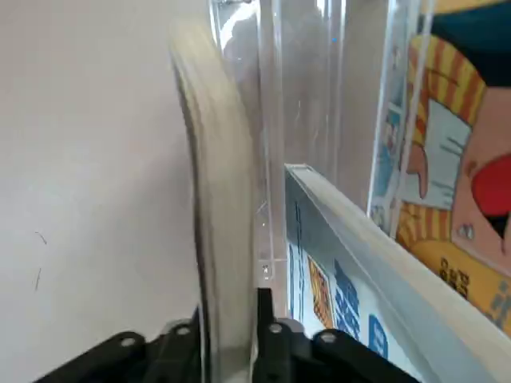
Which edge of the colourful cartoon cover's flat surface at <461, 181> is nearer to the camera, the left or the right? the right edge
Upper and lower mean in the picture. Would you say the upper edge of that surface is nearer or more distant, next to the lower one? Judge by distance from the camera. nearer
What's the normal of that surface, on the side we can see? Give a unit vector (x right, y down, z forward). (-0.98, 0.13, -0.14)
